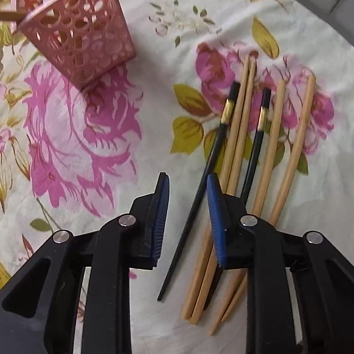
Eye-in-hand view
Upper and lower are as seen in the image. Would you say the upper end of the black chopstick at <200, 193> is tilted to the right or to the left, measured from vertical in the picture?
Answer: To the right.
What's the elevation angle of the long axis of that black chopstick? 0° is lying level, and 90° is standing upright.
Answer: 0°.
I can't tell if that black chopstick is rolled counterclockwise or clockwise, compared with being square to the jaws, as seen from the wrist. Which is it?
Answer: Clockwise.
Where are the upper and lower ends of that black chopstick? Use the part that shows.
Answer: <237, 82> and <158, 300>
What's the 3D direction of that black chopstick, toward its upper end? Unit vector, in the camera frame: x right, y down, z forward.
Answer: (0.34, -0.94, 0.03)
